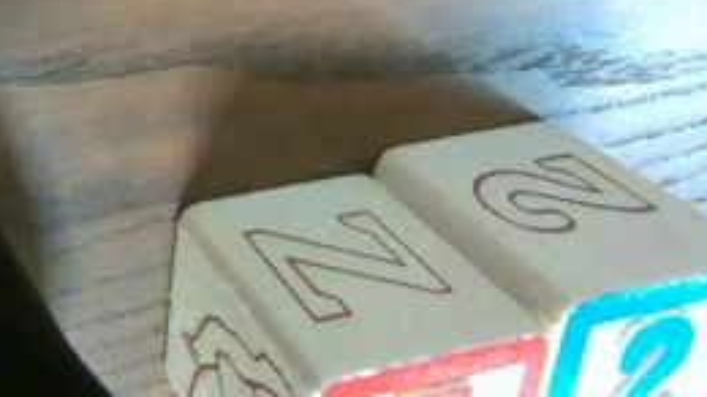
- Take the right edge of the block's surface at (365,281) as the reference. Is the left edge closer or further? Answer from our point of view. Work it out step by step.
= Normal (right, down, forward): (0.17, -0.80, -0.57)
Result: Closer.
